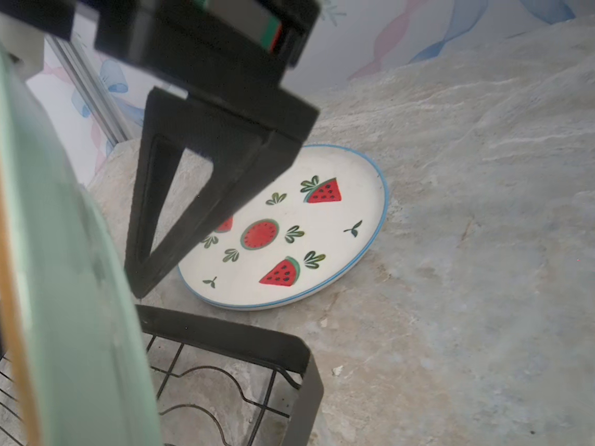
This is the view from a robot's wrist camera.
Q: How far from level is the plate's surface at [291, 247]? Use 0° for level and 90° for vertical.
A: 0 degrees
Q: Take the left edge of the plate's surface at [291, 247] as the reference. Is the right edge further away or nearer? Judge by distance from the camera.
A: nearer
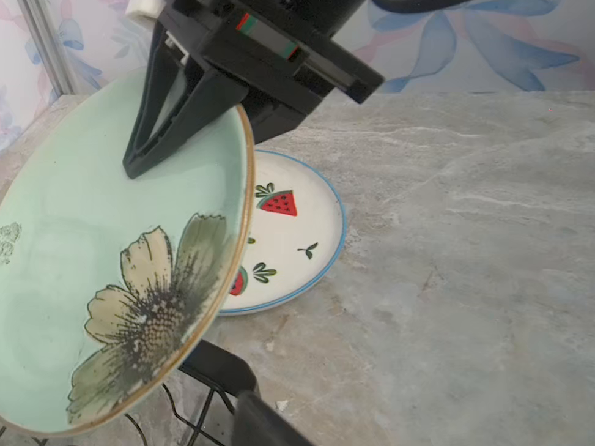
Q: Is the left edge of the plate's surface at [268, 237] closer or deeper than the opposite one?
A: deeper
